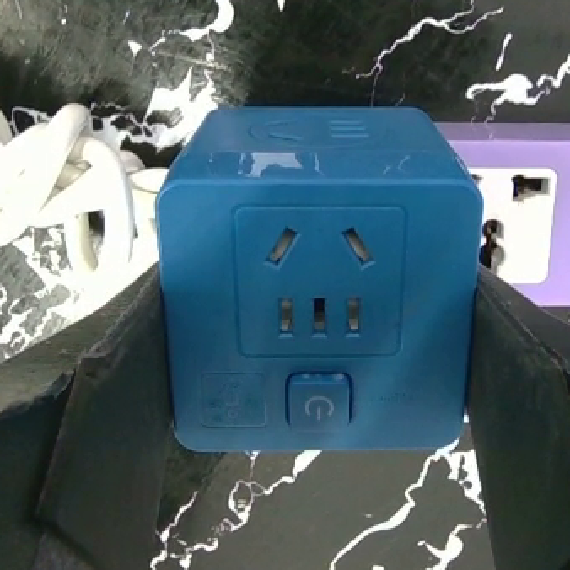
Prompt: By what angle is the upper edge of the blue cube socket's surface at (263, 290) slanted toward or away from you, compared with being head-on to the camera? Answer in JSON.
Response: {"direction": "toward", "degrees": 26}

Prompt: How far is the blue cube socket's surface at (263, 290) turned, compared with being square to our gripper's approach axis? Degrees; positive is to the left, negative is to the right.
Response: -1

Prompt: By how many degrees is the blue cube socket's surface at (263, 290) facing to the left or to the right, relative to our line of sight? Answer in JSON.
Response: {"direction": "left", "degrees": 5}

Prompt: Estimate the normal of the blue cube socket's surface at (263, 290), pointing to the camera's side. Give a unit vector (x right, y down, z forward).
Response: [-0.05, 0.43, -0.90]

